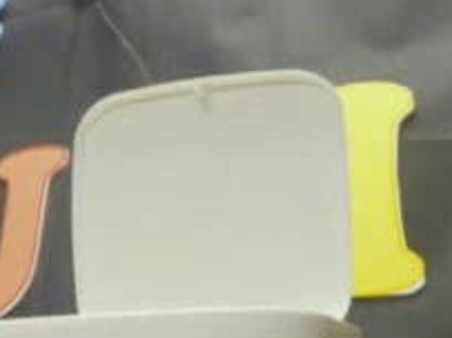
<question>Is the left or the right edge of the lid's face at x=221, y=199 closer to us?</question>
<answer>The right edge.</answer>
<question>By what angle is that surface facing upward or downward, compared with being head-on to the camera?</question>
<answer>Upward by 9°.</answer>
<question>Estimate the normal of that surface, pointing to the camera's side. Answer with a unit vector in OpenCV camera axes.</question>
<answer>x=-0.28, y=-0.20, z=-0.94</answer>
